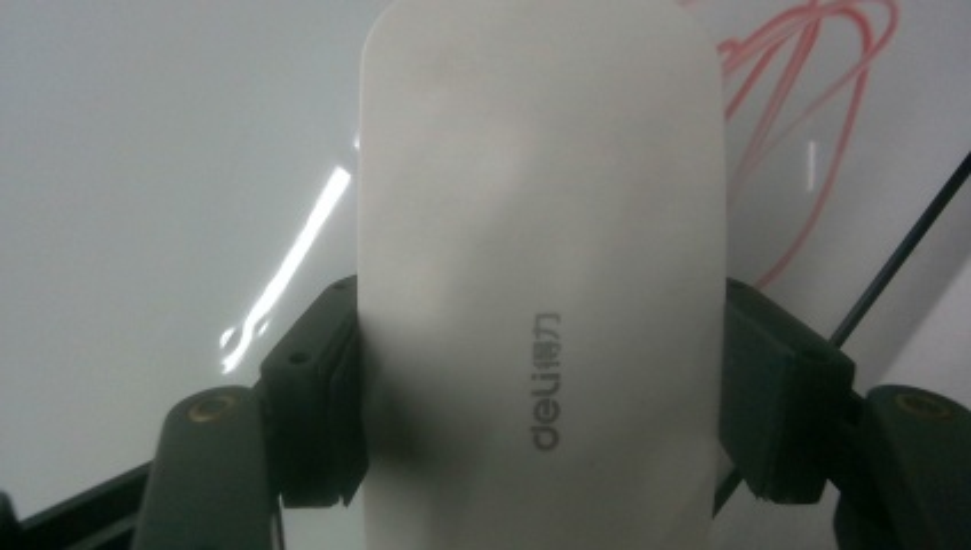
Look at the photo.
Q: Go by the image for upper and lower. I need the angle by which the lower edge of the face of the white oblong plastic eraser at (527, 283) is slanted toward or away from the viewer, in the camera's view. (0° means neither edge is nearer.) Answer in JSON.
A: {"direction": "away", "degrees": 3}
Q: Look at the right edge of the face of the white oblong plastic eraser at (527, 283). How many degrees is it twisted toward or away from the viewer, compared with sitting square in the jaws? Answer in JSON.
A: {"direction": "toward", "degrees": 1}
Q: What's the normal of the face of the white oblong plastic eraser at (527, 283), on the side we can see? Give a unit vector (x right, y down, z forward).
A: (-0.02, 0.04, -1.00)
